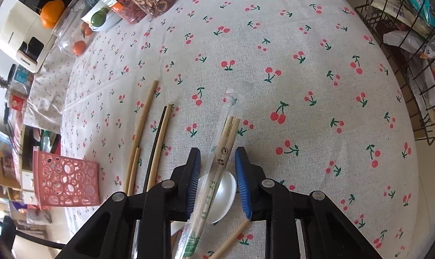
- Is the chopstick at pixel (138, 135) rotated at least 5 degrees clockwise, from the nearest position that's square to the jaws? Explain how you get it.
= Ends: upper (156, 80); lower (125, 192)
Axis, lower to upper (right, down, forward): (0.25, -0.96, 0.13)
Fingers: (0.01, -0.37, 0.93)
Result: yep
